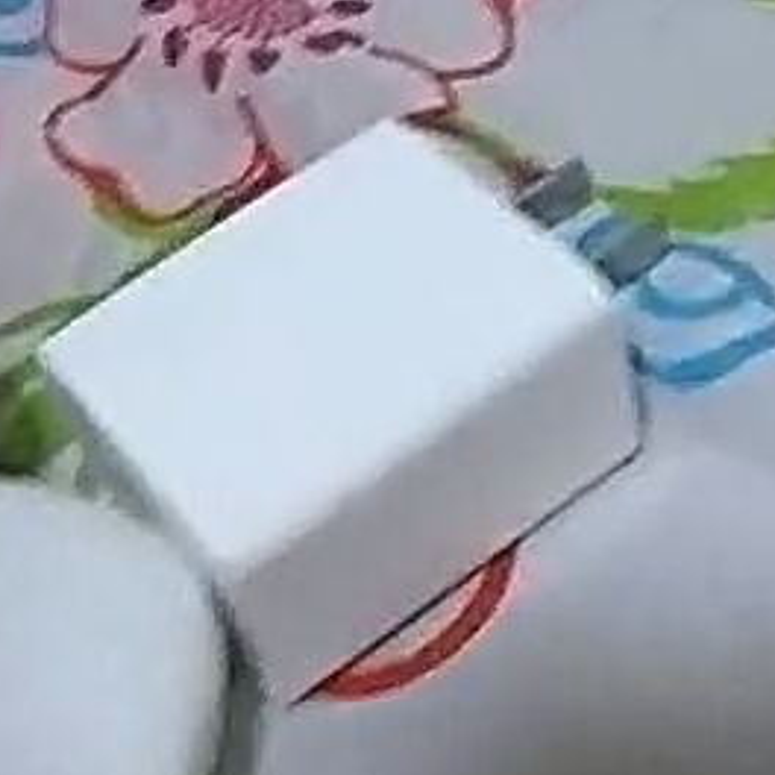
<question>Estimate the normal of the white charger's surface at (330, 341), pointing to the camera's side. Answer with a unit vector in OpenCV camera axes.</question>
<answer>[-0.18, -0.61, -0.77]</answer>
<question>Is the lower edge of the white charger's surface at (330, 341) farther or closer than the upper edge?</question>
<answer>closer</answer>
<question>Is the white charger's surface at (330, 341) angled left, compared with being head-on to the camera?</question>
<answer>yes</answer>
